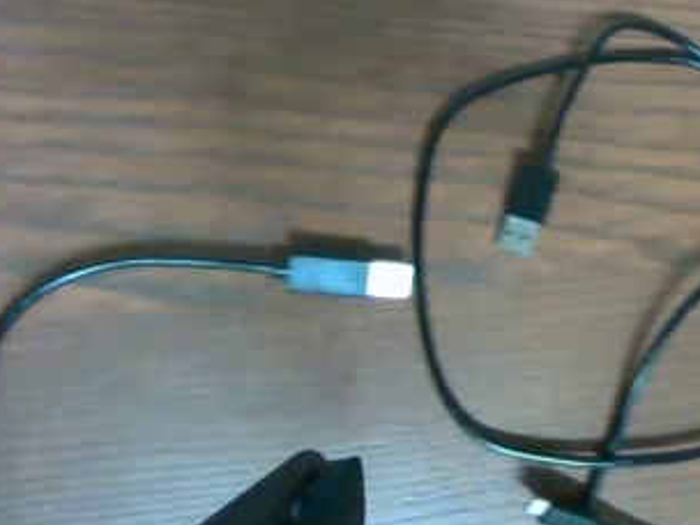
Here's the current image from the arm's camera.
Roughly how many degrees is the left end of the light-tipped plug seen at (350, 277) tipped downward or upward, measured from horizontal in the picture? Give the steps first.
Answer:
Ends: left (286, 273); right (412, 281)
Result: 4 degrees up
